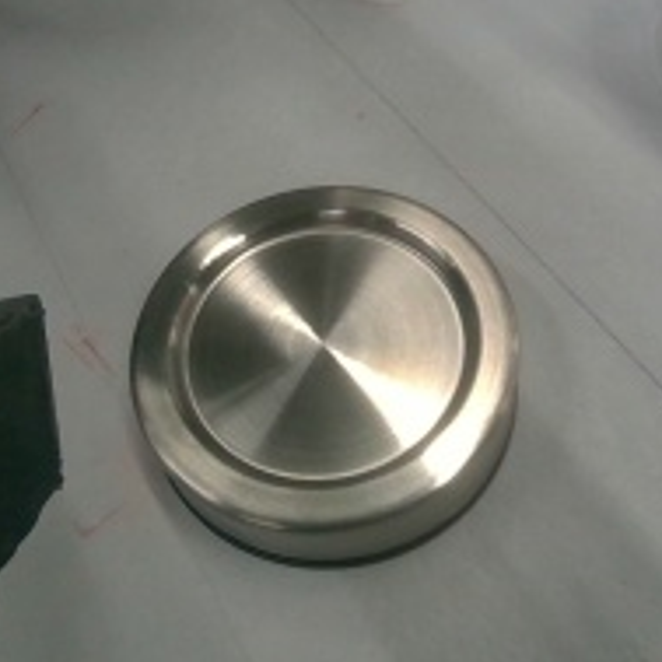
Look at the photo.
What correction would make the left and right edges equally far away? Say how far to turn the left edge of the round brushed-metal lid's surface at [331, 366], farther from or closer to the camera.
Turn it 8° closer to the camera

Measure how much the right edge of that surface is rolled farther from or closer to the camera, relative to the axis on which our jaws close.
6° closer to the camera

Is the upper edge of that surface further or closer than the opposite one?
Further

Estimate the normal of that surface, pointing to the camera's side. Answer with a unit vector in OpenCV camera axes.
[-0.12, -0.46, -0.88]

